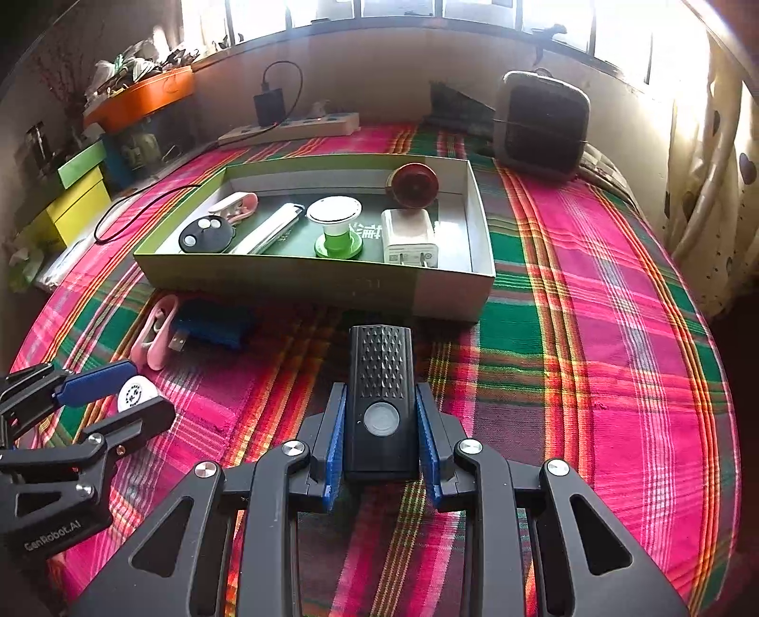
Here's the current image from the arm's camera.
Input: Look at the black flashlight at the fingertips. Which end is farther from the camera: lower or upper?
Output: Upper.
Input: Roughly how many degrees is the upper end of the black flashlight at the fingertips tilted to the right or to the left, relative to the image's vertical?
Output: Right by 1 degree.
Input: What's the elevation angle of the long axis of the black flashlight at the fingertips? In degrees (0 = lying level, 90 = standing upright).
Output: 7 degrees.
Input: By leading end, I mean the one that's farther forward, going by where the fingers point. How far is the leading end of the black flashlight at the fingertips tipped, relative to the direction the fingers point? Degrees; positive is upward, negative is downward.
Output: 44
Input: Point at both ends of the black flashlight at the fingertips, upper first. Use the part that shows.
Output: 381,325 and 378,482
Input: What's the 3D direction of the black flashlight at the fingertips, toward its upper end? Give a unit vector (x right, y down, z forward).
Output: (0.02, -0.83, 0.55)
